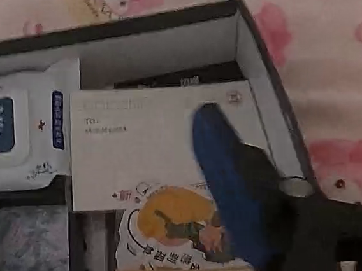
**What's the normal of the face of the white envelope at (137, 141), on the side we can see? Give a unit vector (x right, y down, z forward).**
[0.22, -0.42, -0.88]

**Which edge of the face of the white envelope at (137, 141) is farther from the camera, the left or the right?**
Right

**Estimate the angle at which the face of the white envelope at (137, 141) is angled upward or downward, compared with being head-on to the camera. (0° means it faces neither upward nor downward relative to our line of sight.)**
Up by 24°

